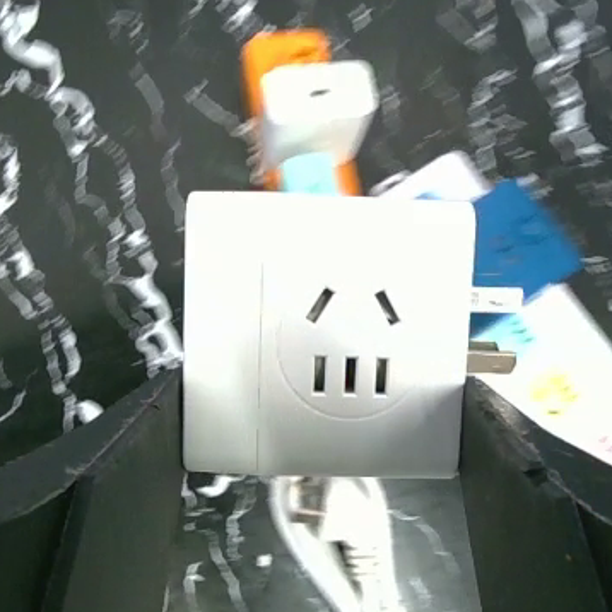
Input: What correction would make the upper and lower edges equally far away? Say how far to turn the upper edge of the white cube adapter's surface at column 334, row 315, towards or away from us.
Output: Turn it away from us by 5 degrees.
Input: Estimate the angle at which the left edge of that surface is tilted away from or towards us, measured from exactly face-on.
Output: 0 degrees.
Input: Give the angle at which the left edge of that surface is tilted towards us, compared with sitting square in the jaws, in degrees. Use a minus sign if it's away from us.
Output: 0
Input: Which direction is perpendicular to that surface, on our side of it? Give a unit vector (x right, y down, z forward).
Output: (-0.04, 0.07, -1.00)
